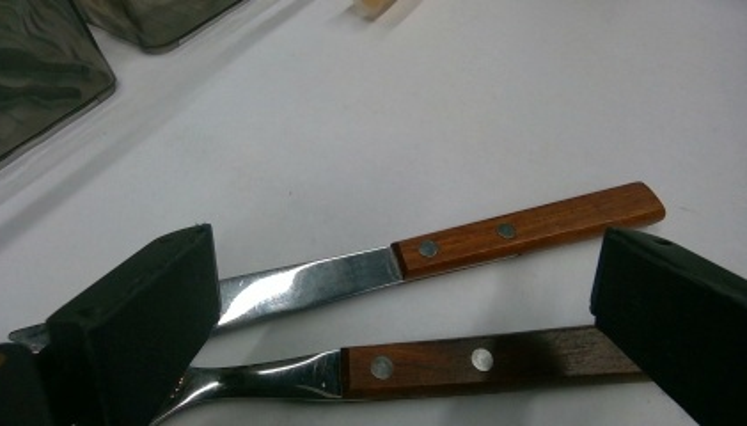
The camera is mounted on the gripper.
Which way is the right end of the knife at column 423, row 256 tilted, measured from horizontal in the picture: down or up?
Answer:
Up
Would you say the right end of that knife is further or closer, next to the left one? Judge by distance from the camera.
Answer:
Further
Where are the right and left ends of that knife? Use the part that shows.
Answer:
column 660, row 197 and column 213, row 307
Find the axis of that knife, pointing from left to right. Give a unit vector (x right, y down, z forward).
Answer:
[0.97, -0.22, 0.13]
